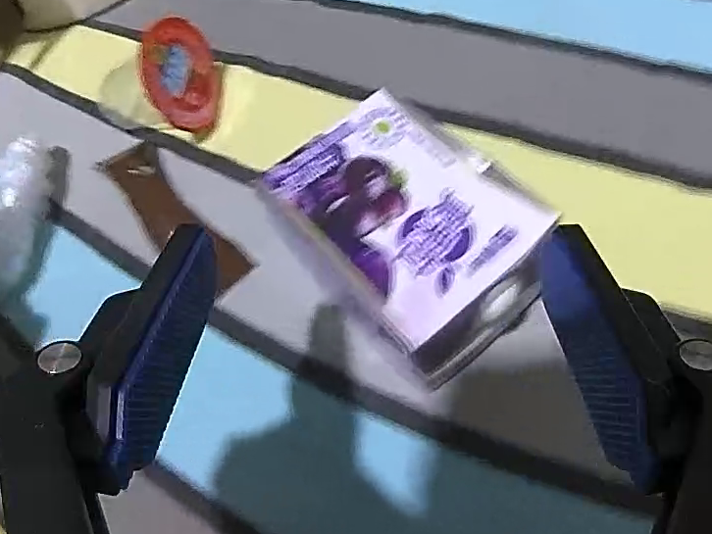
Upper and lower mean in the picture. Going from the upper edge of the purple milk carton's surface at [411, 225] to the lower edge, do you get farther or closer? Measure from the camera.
closer

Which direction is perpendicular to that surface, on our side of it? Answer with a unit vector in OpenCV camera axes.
(-0.19, -0.48, -0.86)

